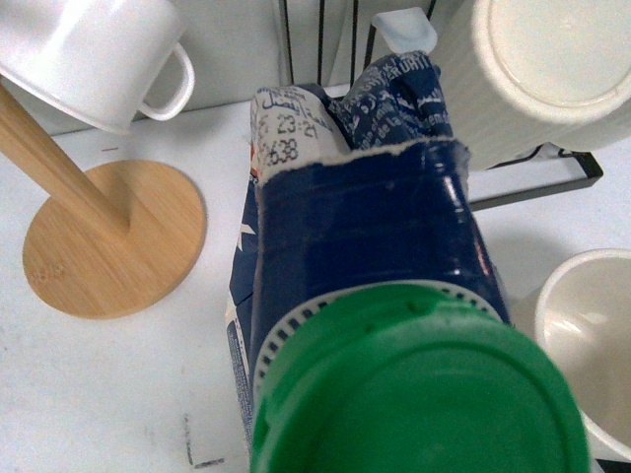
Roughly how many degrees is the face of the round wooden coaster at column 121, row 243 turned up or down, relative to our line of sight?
up by 28°
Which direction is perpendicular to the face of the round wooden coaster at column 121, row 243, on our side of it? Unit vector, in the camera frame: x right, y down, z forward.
[0.00, -0.45, -0.89]
